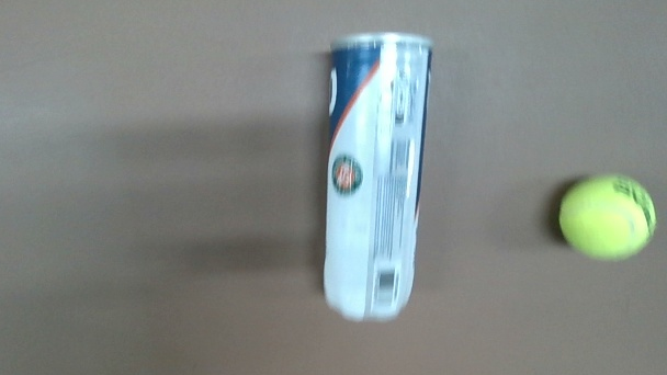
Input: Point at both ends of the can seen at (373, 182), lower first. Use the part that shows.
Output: (365, 320) and (381, 33)
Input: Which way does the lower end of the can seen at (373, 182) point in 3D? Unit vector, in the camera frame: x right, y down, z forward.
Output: [-0.02, 0.98, 0.19]
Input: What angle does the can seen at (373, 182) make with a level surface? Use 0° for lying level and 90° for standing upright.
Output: 1 deg.
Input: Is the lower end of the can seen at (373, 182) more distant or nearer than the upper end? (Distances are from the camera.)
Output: More distant.
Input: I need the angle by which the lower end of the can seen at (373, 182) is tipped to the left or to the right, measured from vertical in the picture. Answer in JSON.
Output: {"direction": "left", "degrees": 3}
